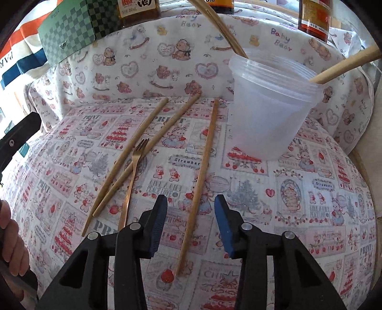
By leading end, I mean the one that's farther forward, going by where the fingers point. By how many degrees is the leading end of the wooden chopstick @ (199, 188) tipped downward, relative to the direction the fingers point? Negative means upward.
-40
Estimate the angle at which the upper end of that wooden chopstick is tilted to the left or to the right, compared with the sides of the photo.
to the right by 13°
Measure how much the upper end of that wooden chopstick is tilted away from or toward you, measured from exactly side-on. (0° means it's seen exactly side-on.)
away from me by 37°
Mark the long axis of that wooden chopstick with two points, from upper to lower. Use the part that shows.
(217, 99) and (177, 275)
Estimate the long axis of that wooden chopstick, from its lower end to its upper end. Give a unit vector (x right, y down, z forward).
[0.23, -0.78, 0.59]
